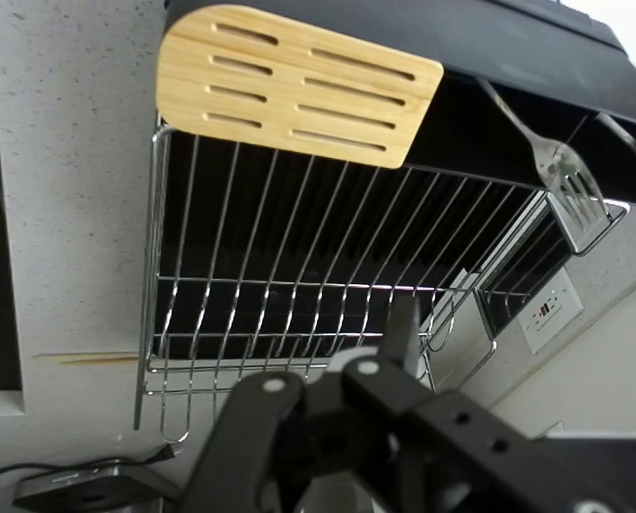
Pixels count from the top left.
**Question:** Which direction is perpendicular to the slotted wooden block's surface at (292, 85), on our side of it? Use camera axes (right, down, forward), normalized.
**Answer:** x=0.09, y=0.75, z=-0.65

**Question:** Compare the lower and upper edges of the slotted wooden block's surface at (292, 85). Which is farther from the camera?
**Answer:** The lower edge

